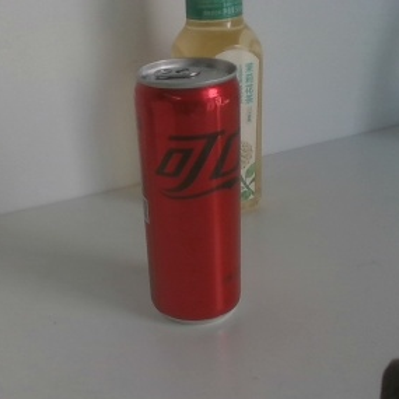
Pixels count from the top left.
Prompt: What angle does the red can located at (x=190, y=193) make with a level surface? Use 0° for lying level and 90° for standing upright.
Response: 86 deg.

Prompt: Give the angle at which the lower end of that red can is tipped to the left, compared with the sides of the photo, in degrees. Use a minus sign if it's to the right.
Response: -2

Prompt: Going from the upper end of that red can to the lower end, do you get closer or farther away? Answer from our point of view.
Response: Farther away.

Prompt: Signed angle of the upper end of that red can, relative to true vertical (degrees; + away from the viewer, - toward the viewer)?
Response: -4

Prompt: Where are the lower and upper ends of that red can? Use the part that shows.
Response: (x=194, y=321) and (x=186, y=58)

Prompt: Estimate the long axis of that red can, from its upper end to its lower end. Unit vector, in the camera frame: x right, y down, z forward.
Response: [0.02, 0.88, 0.47]

